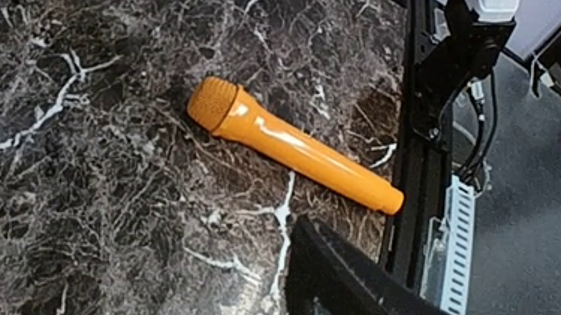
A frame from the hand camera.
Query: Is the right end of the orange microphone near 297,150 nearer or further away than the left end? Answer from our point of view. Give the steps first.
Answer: Ends: right 400,207; left 194,92
Axis, left to right (right, down, forward): [0.80, 0.45, 0.40]
Result: Further away.
